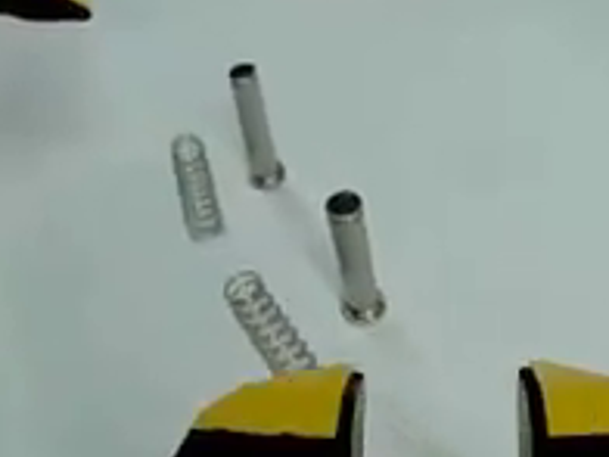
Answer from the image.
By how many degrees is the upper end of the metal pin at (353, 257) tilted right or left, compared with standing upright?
Left by 2 deg.
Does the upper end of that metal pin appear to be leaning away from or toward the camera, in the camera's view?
Toward.
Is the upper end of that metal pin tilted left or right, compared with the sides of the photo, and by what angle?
Left by 11 deg.
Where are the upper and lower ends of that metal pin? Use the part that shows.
(340, 191) and (367, 323)
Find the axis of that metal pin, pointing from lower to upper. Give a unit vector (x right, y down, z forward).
x=-0.17, y=-0.66, z=-0.74
